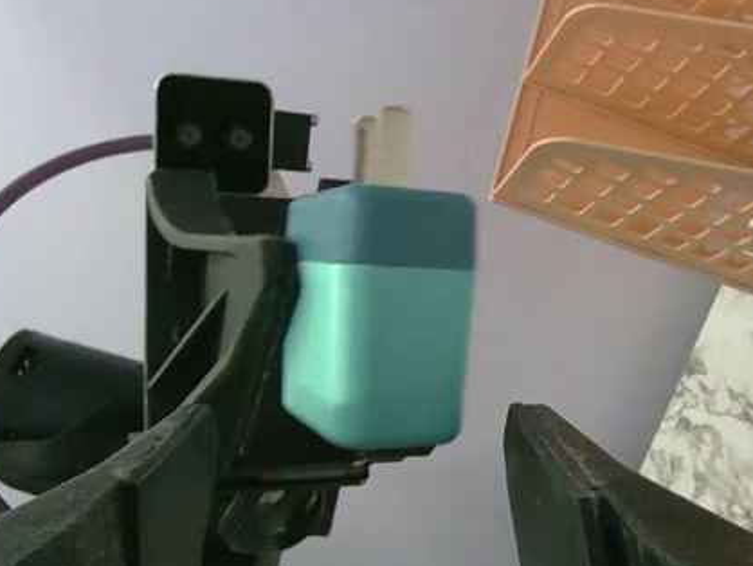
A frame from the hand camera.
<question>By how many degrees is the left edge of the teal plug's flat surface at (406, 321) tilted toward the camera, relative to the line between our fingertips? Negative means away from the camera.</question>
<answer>19</answer>
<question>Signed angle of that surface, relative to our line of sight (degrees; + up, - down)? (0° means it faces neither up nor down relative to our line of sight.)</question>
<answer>-5</answer>
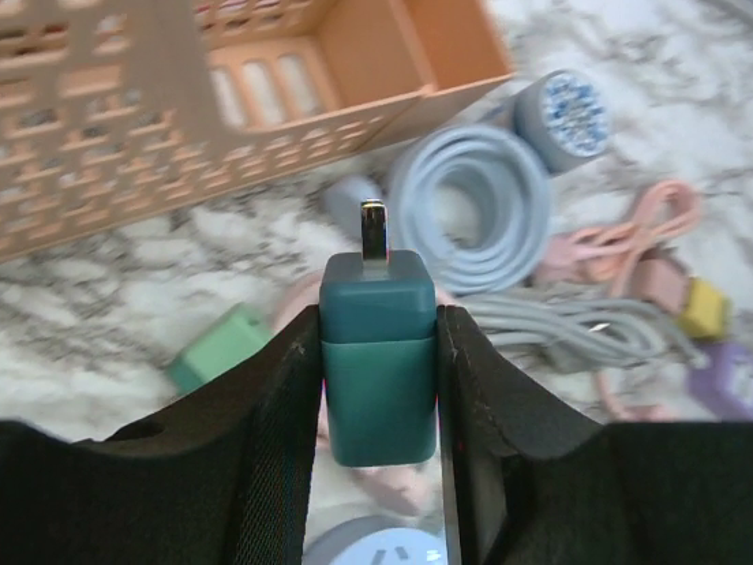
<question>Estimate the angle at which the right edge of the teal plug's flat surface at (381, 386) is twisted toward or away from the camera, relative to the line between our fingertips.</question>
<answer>5° away from the camera</answer>
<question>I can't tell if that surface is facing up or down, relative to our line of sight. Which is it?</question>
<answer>Down</answer>
